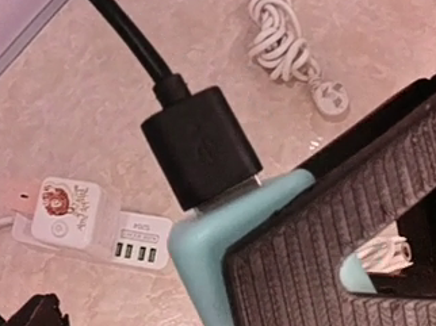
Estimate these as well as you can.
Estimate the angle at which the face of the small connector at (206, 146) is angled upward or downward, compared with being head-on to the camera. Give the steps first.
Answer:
Normal (right, down, forward): x=0.10, y=-0.09, z=-0.99
Result: upward by 7 degrees
